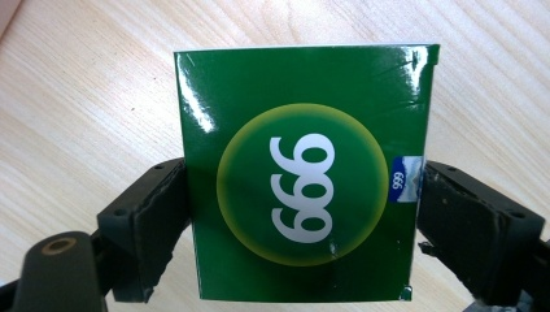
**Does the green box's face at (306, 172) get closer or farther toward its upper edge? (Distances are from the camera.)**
Closer.

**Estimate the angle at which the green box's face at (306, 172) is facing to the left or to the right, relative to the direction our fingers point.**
3° to the left.

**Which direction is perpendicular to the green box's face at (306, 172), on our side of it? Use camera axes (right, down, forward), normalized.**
[-0.05, 0.25, -0.97]

